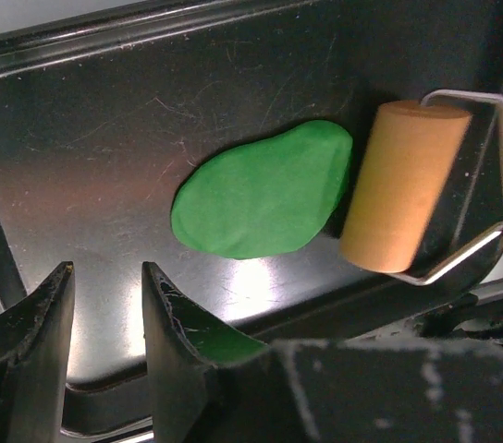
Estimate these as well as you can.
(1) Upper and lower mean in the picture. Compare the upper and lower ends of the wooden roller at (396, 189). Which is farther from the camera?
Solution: The lower end
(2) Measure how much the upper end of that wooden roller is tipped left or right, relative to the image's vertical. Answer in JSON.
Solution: {"direction": "right", "degrees": 18}
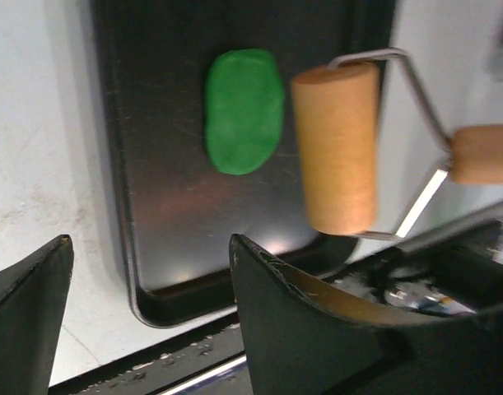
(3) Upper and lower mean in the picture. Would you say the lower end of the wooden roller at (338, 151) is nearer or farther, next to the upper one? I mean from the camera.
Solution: Farther
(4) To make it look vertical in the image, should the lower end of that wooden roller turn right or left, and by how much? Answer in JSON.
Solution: {"turn": "left", "degrees": 4}
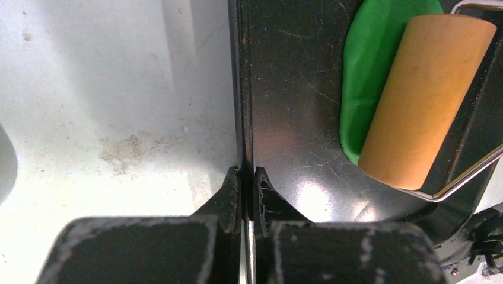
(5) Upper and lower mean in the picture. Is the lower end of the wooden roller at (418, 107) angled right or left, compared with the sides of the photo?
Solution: Left
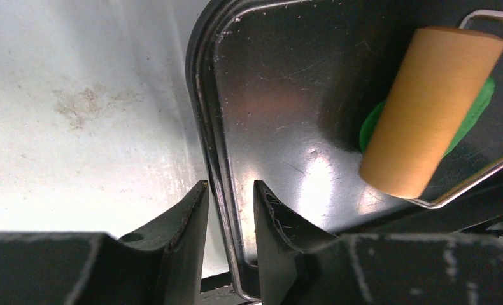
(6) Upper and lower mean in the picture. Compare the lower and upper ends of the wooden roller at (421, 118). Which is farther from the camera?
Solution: The lower end
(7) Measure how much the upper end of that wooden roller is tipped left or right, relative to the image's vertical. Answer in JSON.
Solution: {"direction": "right", "degrees": 27}
